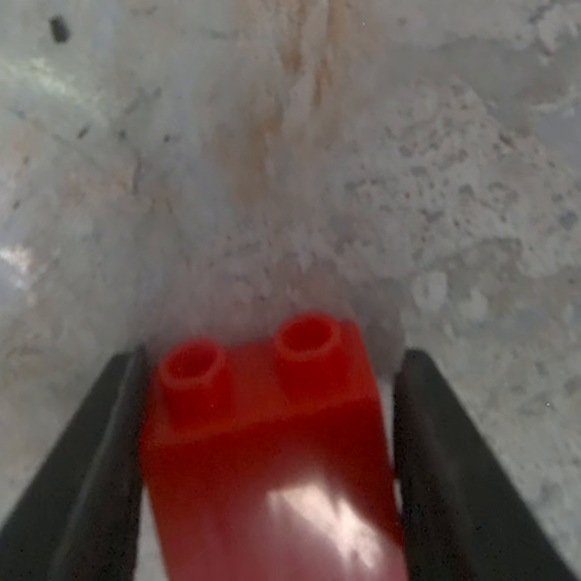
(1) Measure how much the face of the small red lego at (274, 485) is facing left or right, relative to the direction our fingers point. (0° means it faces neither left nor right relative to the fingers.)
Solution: Right by 1 deg.
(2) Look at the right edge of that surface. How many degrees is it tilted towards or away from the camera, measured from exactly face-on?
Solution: Away from the camera by 3 deg.
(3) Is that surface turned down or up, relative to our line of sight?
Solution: Down.
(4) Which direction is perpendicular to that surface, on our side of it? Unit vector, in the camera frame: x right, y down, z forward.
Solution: [0.06, 0.45, -0.89]
